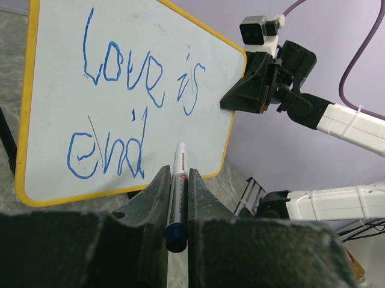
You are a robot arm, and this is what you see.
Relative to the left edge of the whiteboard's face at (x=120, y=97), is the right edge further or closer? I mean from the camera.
further
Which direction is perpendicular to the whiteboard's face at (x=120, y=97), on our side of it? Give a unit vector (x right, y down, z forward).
[0.73, 0.25, -0.63]
